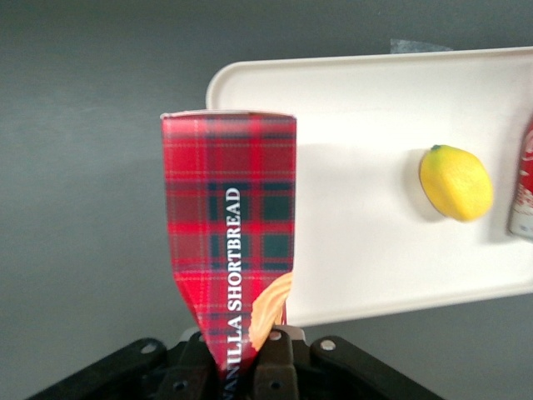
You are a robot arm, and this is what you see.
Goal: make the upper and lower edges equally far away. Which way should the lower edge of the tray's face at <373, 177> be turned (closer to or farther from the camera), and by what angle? Turn it closer to the camera by 7 degrees.
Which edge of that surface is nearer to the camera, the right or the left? Left.
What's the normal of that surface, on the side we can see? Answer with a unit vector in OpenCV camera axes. [0.13, 0.17, -0.98]
